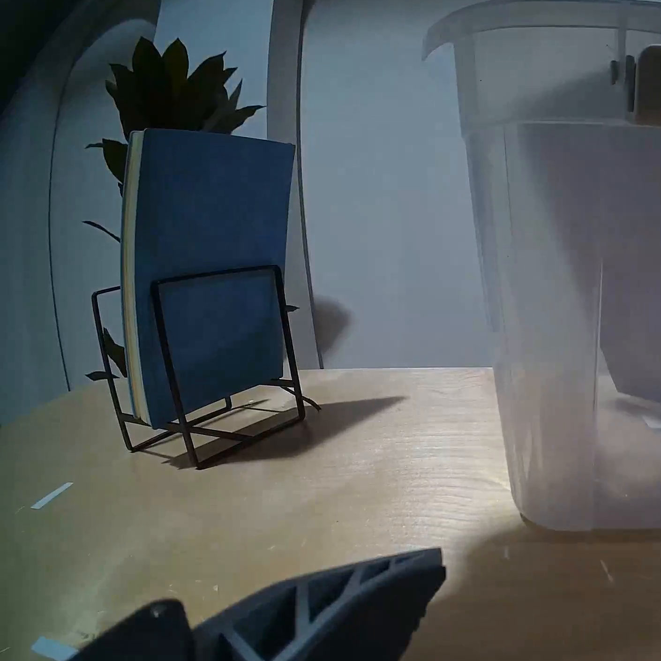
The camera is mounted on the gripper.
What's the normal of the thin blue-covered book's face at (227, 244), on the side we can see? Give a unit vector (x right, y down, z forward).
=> [0.76, 0.23, -0.61]
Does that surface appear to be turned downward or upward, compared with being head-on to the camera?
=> down
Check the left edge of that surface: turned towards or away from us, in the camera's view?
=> towards
